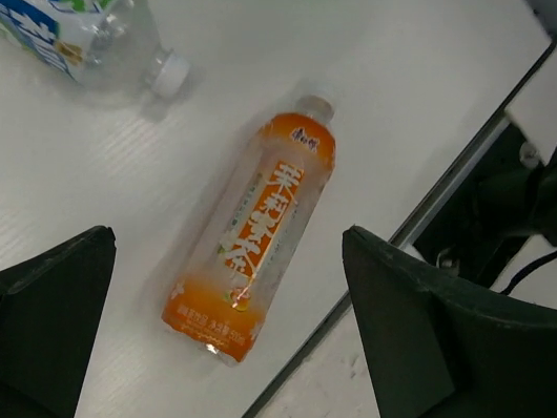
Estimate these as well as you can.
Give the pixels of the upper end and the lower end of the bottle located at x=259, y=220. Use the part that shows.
x=317, y=95 and x=199, y=349

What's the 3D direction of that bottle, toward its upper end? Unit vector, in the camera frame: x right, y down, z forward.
x=0.39, y=-0.86, z=0.32

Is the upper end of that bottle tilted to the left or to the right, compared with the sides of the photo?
Right.

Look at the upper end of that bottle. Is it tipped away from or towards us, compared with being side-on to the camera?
Away.

